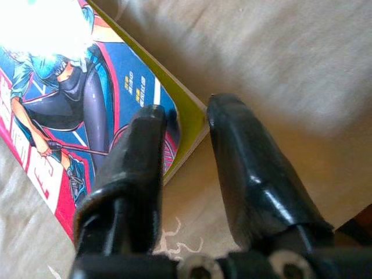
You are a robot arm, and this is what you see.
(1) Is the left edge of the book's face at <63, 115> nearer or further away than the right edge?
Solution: Further away
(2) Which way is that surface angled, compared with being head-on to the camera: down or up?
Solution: Down
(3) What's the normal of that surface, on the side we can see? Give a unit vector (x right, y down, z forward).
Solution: (-0.46, 0.24, -0.86)
